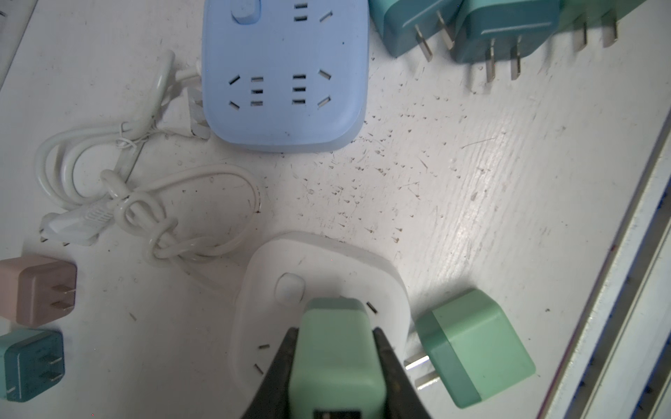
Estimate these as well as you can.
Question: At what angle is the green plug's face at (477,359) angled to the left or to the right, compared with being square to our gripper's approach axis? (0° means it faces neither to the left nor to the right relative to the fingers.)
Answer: 9 degrees to the left

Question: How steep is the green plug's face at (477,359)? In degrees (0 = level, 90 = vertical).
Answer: 3 degrees

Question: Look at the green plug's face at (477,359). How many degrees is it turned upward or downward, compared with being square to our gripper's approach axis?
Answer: 27 degrees upward

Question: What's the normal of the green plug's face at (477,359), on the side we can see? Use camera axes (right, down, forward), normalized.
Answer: (-0.12, 0.02, -0.99)

